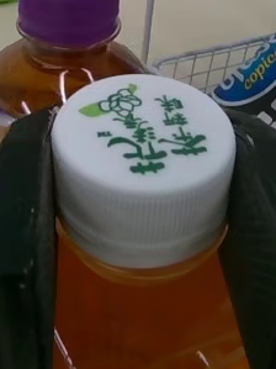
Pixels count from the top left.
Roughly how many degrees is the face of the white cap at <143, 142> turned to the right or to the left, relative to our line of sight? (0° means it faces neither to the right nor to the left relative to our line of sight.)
2° right
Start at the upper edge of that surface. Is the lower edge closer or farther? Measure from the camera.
closer
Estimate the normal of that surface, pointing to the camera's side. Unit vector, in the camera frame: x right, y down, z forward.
x=0.02, y=-0.70, z=-0.71
